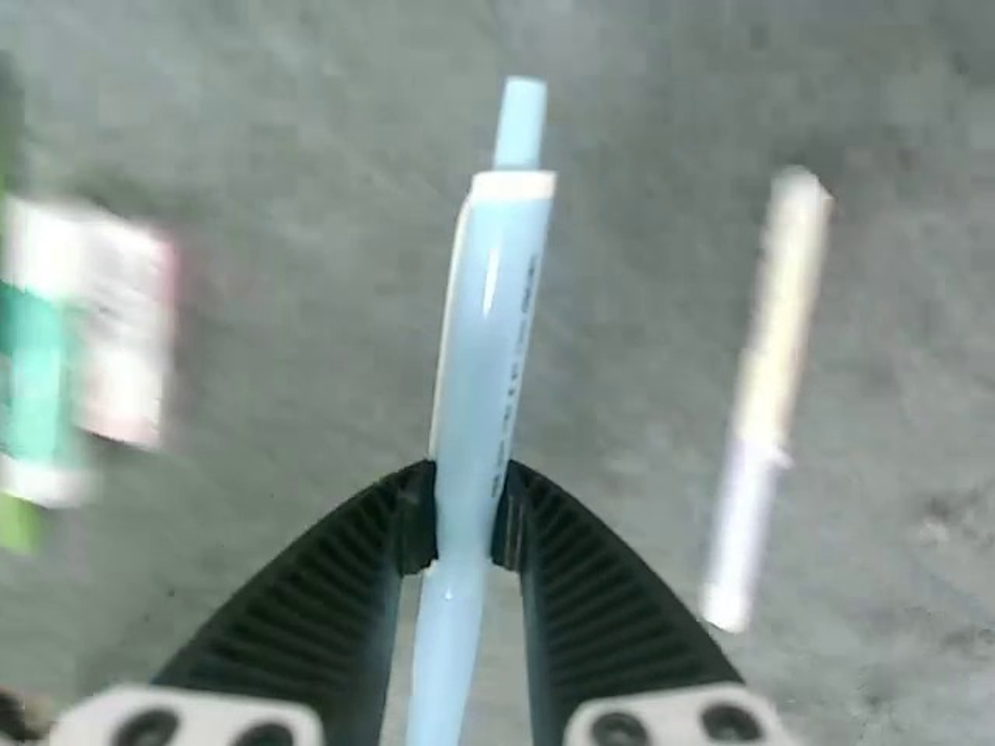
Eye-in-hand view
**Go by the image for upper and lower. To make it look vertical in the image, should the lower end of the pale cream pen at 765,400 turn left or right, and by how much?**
turn it right by 12°

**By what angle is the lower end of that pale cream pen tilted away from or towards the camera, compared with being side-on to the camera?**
away by 23°

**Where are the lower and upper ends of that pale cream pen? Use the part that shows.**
718,628 and 813,168

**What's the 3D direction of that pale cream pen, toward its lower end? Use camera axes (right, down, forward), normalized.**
x=-0.05, y=0.93, z=0.37

